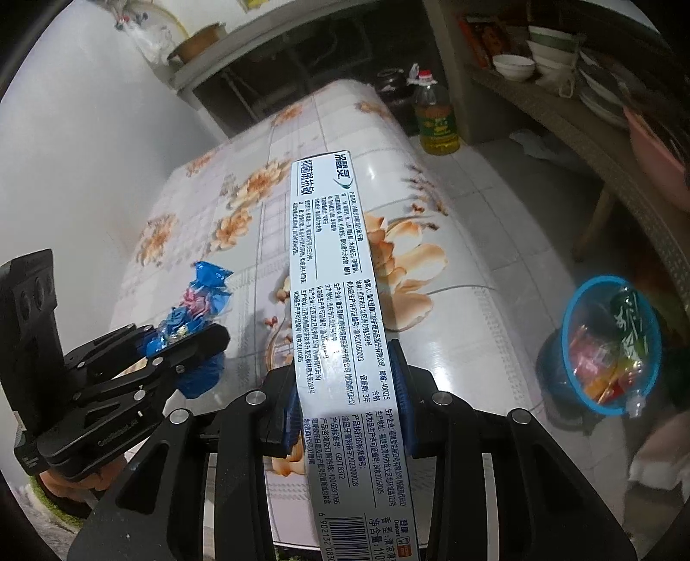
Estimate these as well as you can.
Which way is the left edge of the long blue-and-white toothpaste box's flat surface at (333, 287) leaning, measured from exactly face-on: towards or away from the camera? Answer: Away
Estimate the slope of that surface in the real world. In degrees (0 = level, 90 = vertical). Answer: 16°
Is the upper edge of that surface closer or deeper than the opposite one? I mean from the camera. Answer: Deeper
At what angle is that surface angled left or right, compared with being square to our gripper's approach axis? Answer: 8° left
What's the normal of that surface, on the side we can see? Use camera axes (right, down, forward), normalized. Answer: (-0.13, -0.45, -0.88)
